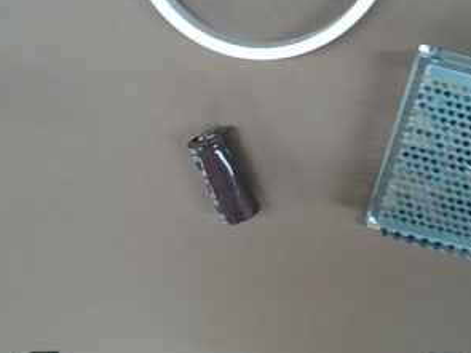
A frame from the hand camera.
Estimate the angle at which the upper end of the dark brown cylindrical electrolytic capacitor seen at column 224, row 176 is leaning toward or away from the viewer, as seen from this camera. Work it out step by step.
Ends: upper column 205, row 132; lower column 244, row 220
Axis, lower to upper (right, down, forward): (-0.40, -0.90, -0.18)
Result: 10° toward the viewer
